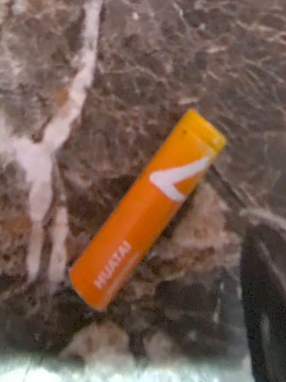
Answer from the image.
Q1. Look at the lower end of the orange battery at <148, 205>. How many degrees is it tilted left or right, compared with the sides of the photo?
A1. left by 36°

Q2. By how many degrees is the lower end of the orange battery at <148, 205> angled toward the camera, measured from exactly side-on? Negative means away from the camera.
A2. -13

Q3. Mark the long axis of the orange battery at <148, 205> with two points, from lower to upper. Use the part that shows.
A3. <81, 297> and <209, 122>

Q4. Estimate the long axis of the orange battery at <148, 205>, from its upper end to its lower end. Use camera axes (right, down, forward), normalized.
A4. x=-0.64, y=0.74, z=0.21

